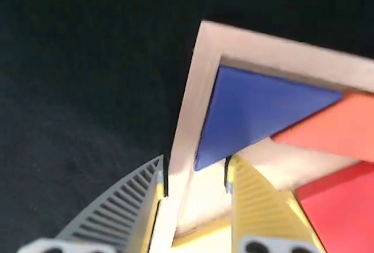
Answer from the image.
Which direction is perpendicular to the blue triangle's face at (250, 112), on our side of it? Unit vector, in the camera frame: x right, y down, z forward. x=-0.08, y=0.46, z=-0.88
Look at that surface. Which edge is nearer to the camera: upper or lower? Upper.
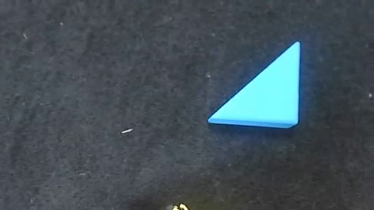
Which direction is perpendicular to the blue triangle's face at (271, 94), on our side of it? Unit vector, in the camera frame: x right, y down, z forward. x=0.17, y=-0.19, z=-0.97
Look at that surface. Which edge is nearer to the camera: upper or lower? Lower.
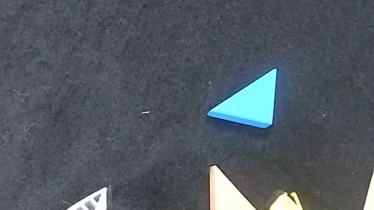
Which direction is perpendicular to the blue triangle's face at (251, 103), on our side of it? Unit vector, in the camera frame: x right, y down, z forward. x=0.22, y=-0.29, z=-0.93
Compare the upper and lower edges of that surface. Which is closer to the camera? Lower.
